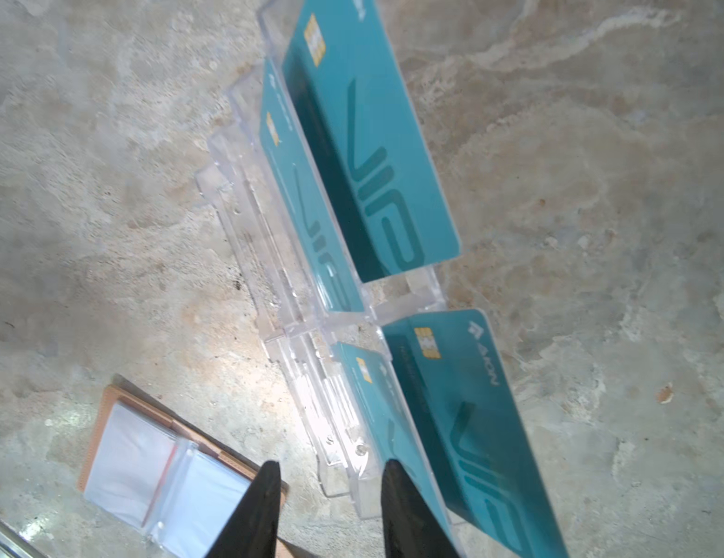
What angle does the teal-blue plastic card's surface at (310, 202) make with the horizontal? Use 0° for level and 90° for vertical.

62 degrees

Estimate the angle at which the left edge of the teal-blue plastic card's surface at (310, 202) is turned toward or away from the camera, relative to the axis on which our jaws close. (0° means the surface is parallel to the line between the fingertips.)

63 degrees away

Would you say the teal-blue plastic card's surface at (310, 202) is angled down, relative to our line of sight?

Yep

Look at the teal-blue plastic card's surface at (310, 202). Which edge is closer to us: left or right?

Right

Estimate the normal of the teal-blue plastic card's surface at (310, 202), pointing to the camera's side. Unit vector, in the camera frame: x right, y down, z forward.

(-0.85, 0.37, -0.37)

